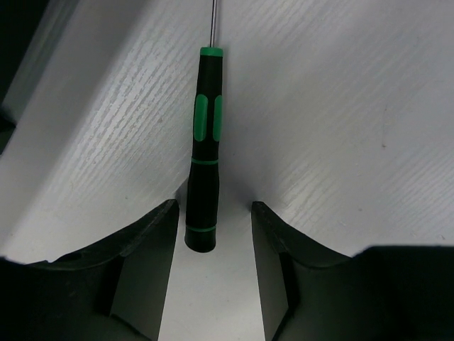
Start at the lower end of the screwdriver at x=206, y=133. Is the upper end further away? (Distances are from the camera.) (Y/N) N
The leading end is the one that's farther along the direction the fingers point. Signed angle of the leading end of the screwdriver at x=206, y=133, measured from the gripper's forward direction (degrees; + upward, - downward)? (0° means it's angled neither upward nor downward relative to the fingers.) 57
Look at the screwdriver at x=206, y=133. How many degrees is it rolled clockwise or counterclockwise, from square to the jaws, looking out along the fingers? CW by 5°
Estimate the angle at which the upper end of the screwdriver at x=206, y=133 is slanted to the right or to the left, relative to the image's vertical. right by 4°
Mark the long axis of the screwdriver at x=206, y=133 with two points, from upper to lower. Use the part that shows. x=215, y=0 and x=199, y=251
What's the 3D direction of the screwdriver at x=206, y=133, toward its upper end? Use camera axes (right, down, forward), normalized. x=0.09, y=-0.95, z=-0.29
